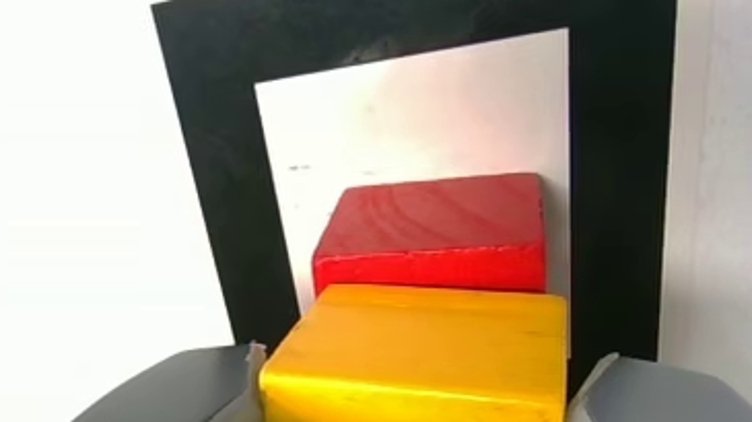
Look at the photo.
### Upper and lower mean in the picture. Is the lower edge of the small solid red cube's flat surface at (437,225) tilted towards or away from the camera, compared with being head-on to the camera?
towards

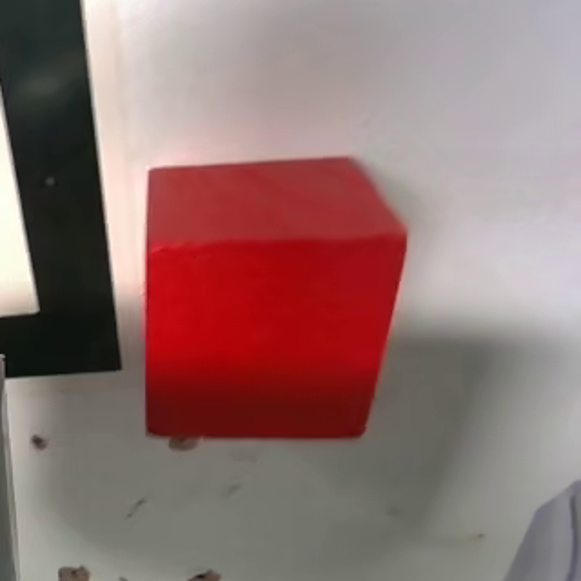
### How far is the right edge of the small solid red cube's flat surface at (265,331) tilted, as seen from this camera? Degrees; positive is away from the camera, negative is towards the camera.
7

